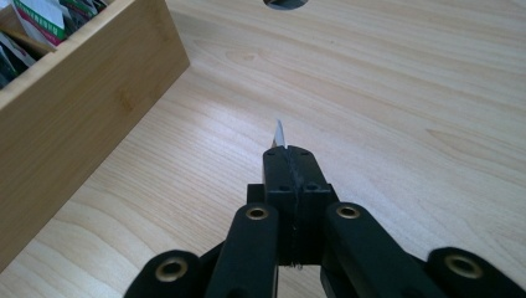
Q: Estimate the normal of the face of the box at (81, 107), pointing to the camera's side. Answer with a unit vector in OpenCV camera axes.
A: [0.87, 0.38, -0.31]
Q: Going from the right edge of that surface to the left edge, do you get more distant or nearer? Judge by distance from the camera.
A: nearer
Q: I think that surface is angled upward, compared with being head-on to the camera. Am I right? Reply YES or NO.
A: NO
